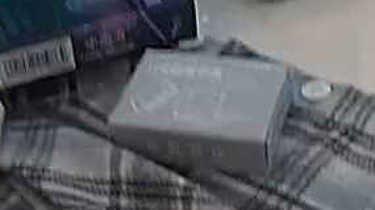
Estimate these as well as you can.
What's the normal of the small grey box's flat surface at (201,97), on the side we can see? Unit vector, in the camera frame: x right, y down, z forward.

[-0.12, -0.75, -0.65]

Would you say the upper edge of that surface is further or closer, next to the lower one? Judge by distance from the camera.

further

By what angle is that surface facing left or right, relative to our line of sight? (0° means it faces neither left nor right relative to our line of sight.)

left by 10°

